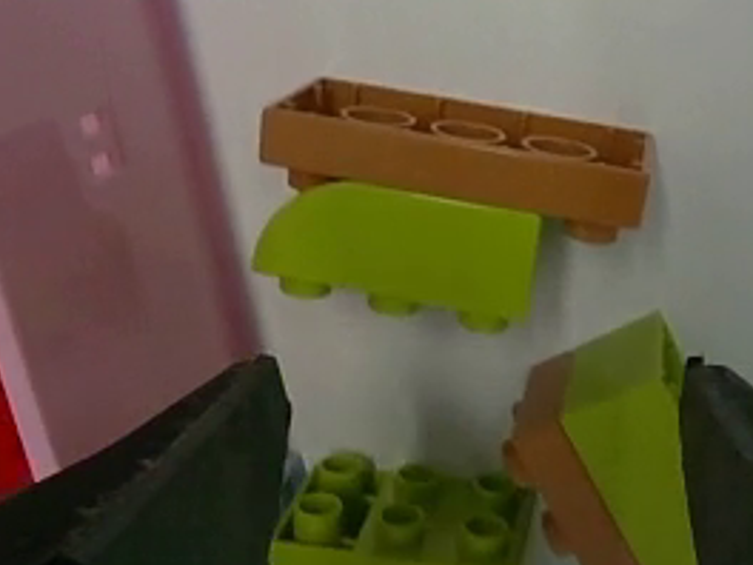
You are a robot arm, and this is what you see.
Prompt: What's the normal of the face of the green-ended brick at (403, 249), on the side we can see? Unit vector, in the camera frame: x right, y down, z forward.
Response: [-0.25, 0.35, -0.90]

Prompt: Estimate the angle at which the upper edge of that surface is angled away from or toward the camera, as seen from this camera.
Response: 19° toward

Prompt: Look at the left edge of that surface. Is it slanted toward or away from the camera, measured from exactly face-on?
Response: away

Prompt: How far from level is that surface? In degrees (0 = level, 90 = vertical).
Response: 1°

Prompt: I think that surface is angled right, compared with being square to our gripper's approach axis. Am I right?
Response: no

